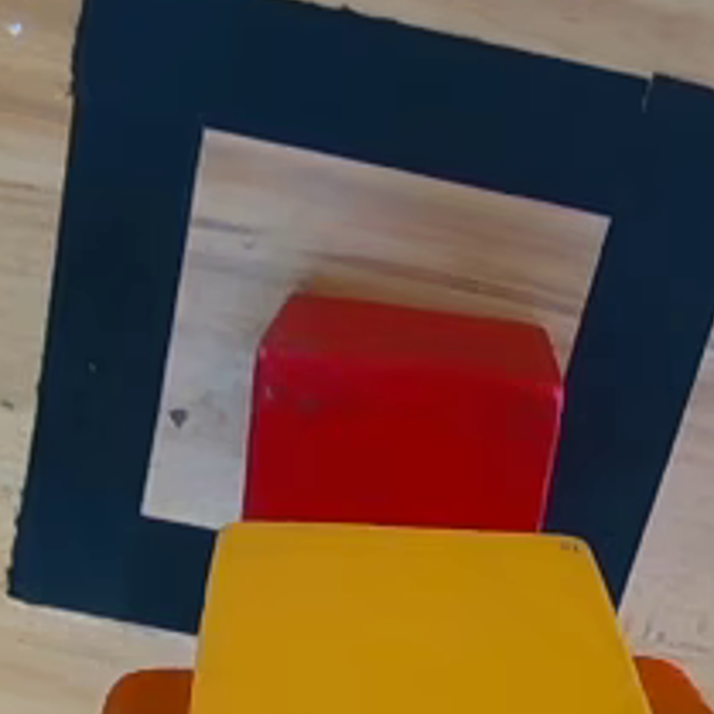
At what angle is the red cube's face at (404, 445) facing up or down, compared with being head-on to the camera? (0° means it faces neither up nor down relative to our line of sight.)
19 deg down.

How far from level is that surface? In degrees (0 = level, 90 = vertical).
4 deg.

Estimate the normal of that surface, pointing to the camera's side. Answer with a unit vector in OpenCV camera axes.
[-0.03, 0.26, -0.96]

